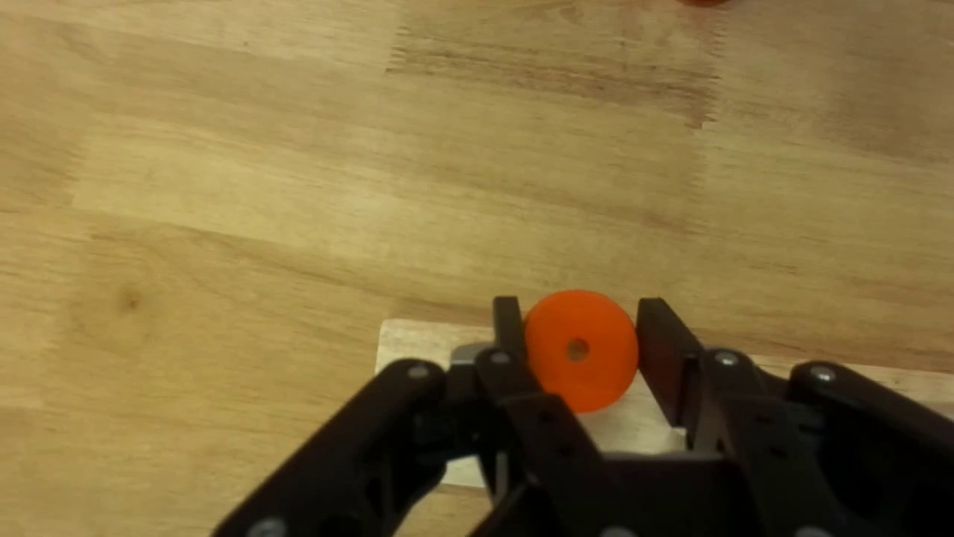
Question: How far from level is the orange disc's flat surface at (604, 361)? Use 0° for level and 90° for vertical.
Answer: 3 degrees

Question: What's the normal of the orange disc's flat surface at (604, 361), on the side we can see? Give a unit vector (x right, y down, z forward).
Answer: x=-0.03, y=-0.16, z=-0.99

